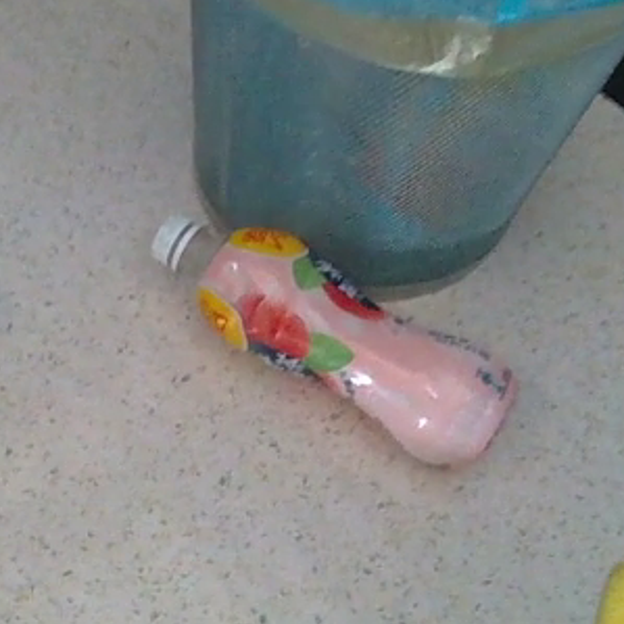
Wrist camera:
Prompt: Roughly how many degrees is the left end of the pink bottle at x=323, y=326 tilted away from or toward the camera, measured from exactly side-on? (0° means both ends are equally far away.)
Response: Away from the camera by 7 degrees

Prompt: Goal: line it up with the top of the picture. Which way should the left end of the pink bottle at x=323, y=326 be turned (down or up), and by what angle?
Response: Turn it down by 31 degrees

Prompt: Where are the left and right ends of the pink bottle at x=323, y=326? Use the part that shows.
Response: x=161, y=227 and x=496, y=432

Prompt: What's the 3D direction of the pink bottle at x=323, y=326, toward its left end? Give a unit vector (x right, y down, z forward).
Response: (-0.84, -0.52, 0.13)

